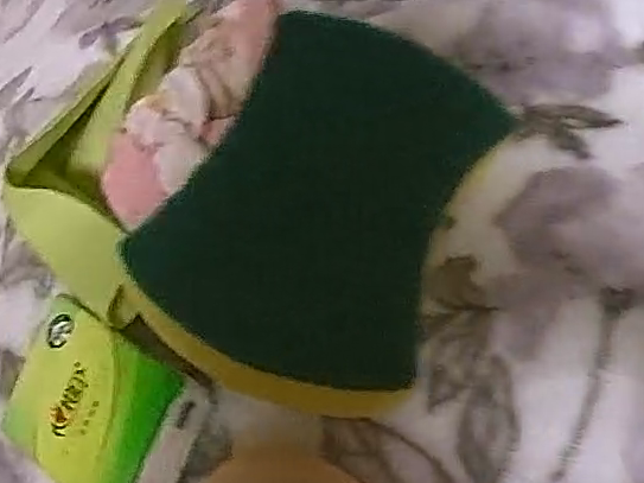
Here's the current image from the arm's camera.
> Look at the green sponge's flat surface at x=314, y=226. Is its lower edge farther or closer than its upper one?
closer
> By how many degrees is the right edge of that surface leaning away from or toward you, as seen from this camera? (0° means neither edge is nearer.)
8 degrees away
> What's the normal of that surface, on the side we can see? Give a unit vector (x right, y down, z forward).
x=0.13, y=-0.39, z=-0.91
